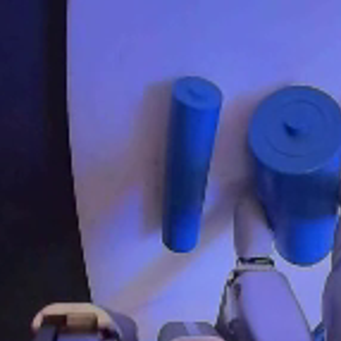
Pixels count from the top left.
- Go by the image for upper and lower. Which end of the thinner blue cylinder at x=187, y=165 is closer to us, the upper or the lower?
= The upper end.
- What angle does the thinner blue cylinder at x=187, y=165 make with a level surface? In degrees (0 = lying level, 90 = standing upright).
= 2 degrees.
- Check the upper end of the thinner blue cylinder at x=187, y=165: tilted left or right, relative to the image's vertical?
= Right.
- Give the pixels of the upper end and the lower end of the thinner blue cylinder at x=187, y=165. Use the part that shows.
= x=202, y=78 and x=177, y=252
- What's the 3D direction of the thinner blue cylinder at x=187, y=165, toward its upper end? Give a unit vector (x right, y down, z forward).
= [0.09, -0.76, -0.64]
